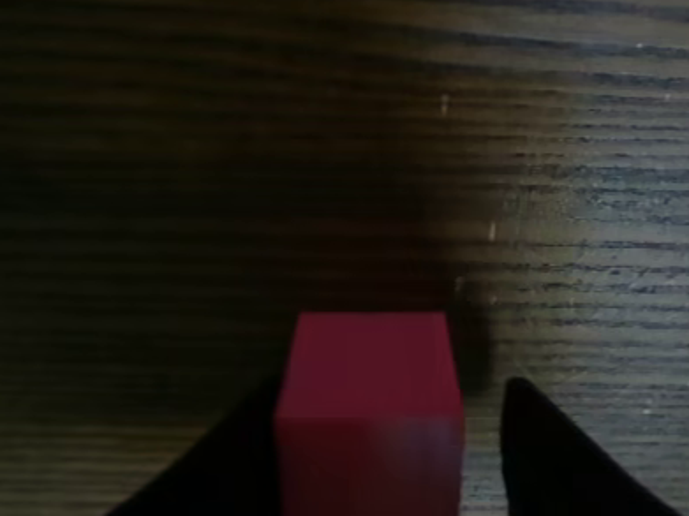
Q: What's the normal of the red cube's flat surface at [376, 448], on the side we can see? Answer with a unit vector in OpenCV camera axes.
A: (-0.06, 0.32, -0.95)
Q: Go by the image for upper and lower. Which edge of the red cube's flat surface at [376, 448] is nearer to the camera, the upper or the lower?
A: The upper edge.
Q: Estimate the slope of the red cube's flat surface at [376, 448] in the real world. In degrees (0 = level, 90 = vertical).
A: 5°.
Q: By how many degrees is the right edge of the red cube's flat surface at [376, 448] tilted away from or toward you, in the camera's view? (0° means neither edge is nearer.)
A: 1° toward me.
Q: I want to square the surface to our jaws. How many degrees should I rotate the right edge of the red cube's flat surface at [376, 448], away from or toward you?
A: Turn it 5° toward me.
